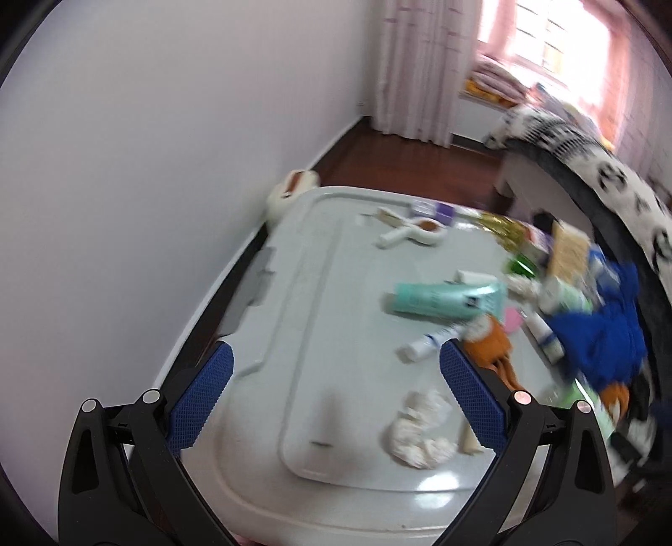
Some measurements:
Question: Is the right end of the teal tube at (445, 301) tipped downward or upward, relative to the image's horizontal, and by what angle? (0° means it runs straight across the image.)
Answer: 1° up

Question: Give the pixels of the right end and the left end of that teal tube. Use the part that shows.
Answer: (505, 299) and (384, 302)

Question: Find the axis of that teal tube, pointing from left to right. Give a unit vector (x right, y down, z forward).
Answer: (0.98, -0.01, -0.18)

